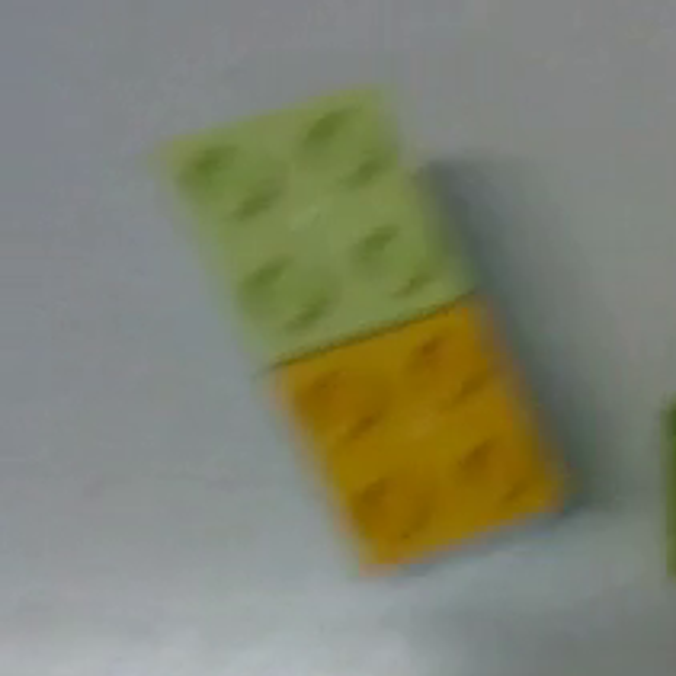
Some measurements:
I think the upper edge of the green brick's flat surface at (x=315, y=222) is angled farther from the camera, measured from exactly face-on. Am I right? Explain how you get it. Normal (right, down, forward): (-0.16, -0.17, -0.97)
Result: yes
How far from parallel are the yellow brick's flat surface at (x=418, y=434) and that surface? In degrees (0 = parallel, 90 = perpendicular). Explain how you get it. Normal (right, down, forward): (-0.17, -0.16, -0.97)
Other normal: (-0.16, -0.17, -0.97)
Result: 1 degree
